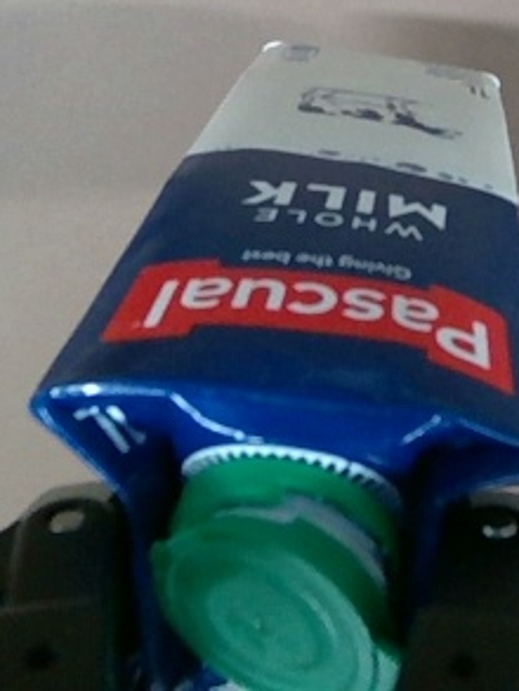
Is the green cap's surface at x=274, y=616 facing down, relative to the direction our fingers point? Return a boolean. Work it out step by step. Normal (right, down, forward): (-0.31, 0.52, -0.79)
Fingers: (0.12, -0.31, 0.94)
Result: true
